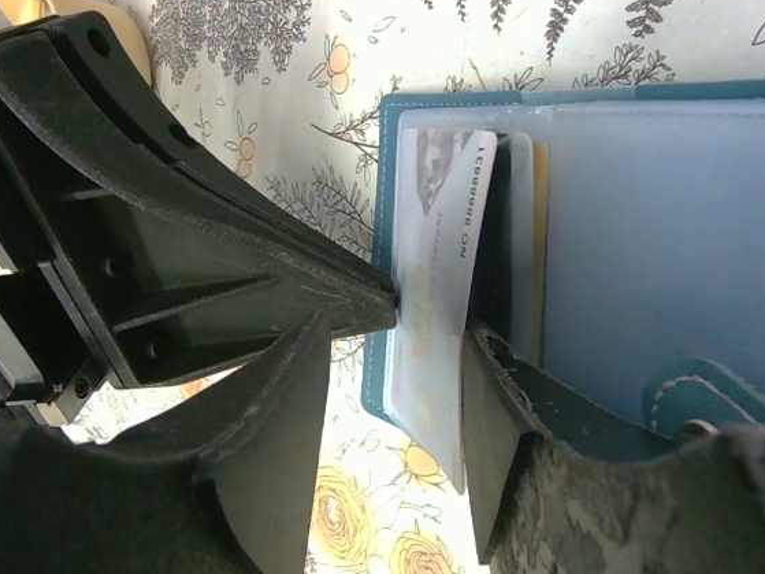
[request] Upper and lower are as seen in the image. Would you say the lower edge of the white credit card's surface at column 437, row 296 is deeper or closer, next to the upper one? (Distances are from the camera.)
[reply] Deeper
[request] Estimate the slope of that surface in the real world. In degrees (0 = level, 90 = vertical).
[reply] 12°
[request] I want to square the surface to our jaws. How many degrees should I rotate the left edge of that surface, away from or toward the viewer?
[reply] Turn it toward the viewer by 52°
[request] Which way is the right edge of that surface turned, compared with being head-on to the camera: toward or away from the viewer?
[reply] Toward
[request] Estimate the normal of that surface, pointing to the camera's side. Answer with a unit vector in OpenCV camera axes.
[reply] [-0.81, 0.18, -0.56]
